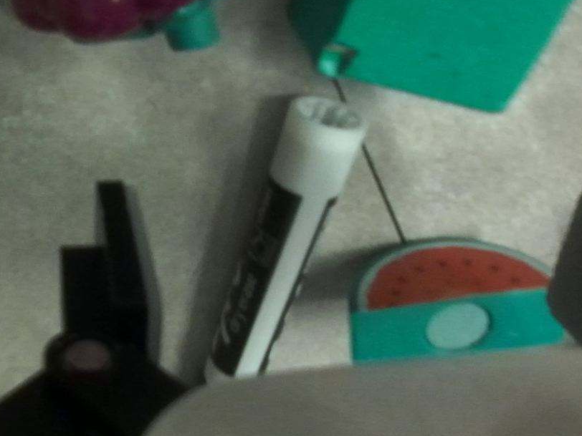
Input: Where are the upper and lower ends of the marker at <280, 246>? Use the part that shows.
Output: <335, 101> and <226, 388>
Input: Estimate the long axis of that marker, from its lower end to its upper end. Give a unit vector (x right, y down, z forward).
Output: [0.29, -0.80, -0.52]
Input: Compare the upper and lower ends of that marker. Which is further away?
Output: the lower end
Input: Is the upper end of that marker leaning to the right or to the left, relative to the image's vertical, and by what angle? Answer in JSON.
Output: {"direction": "right", "degrees": 21}
